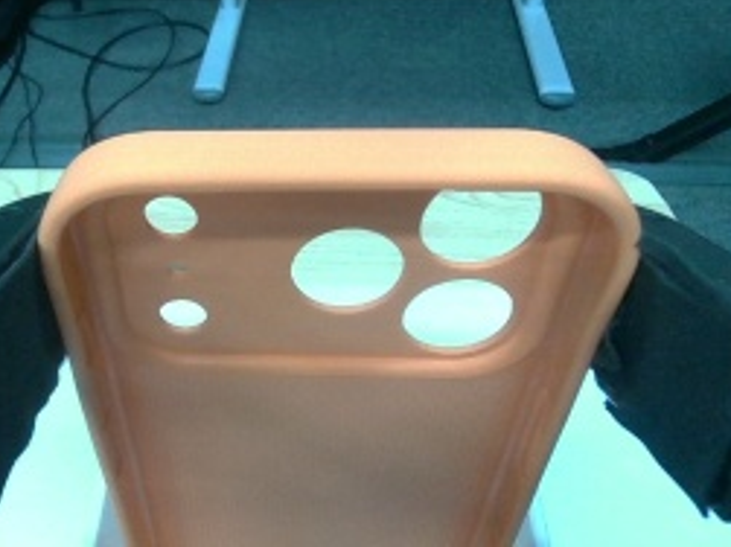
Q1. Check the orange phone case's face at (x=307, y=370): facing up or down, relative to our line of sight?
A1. down

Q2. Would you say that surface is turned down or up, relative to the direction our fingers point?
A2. down

